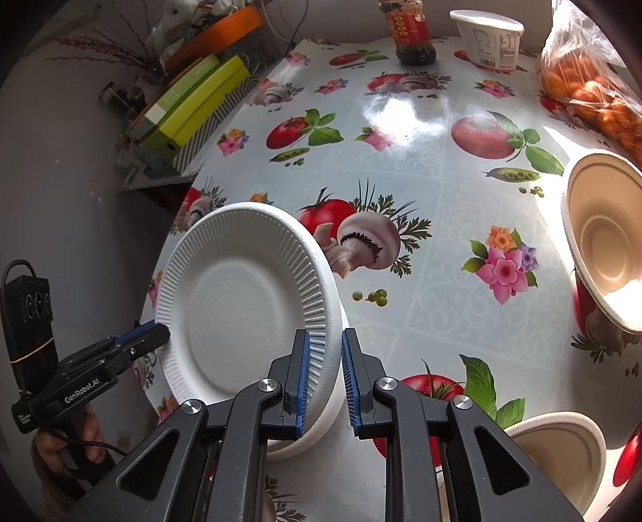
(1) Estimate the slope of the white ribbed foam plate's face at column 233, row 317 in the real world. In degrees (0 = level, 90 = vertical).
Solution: 9°.
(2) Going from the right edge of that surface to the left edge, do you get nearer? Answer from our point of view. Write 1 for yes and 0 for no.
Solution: 0
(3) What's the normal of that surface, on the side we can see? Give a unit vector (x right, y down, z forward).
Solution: (-0.42, -0.24, -0.88)
